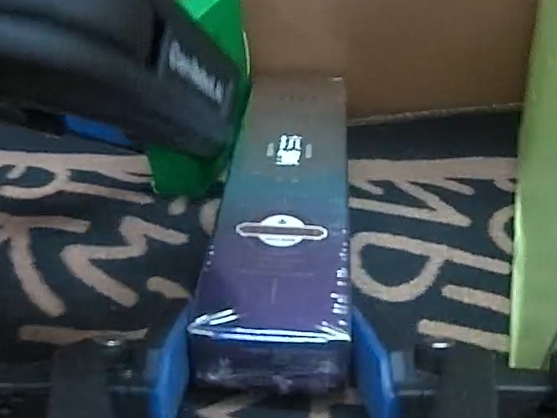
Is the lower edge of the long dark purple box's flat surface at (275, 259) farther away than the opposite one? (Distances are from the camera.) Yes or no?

no

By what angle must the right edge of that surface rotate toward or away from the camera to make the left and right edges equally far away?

turn it 1° away from the camera

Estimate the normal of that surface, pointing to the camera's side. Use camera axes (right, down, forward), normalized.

(-0.01, -0.81, -0.58)

